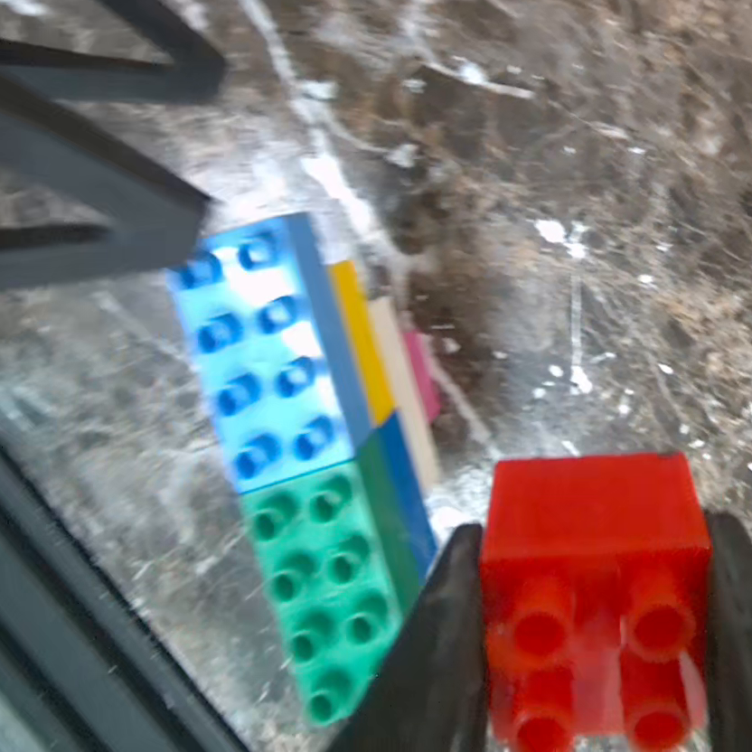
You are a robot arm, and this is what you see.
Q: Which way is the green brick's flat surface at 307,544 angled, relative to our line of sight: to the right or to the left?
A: to the left
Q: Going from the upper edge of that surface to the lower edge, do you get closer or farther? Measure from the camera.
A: farther
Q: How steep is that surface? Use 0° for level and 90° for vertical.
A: 4 degrees
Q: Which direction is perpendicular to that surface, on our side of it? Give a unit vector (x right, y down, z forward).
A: (-0.26, 0.27, -0.93)
